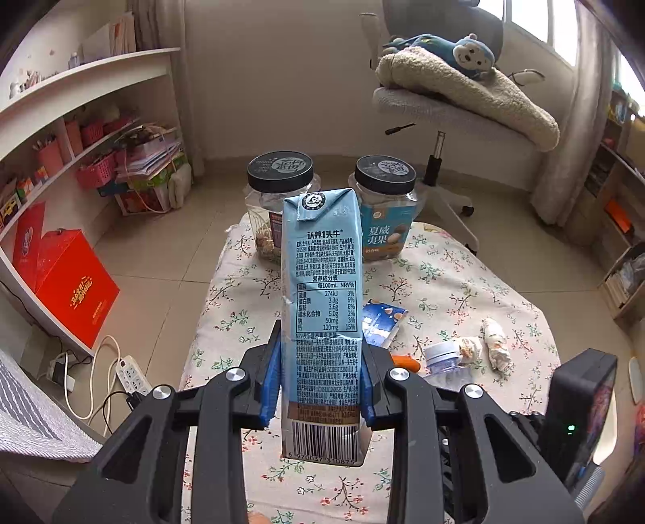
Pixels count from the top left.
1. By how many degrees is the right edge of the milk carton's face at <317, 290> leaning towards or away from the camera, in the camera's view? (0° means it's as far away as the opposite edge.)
10 degrees towards
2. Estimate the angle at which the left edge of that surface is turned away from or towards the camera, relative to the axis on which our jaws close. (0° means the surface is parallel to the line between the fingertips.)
11 degrees away
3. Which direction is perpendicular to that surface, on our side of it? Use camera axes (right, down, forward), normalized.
(-0.15, -0.24, -0.96)
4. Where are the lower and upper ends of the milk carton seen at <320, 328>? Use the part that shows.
<318, 466> and <322, 188>
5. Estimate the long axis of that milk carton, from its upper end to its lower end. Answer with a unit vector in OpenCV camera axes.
(-0.01, 0.97, -0.25)
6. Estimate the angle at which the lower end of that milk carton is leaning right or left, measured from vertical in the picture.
1 degree left
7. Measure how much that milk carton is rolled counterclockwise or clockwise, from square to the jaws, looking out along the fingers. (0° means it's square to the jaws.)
1 degree clockwise
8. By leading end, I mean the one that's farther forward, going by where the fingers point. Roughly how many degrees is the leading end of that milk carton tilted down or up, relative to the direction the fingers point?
61 degrees up
